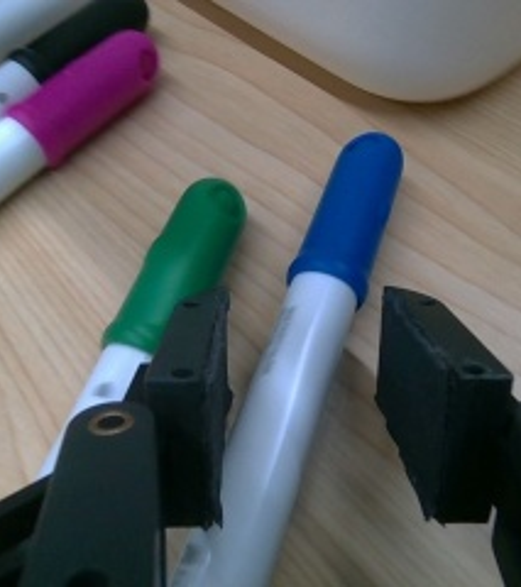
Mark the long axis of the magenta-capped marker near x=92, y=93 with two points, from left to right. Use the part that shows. x=29, y=141 and x=154, y=44
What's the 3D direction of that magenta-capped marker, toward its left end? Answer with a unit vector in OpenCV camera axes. x=-0.56, y=0.71, z=-0.43
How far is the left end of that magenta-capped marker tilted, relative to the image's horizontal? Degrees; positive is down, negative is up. 38
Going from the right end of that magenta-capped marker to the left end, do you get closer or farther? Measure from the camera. Closer.
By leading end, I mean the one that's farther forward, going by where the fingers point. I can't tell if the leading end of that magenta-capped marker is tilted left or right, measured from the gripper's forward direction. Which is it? Right.
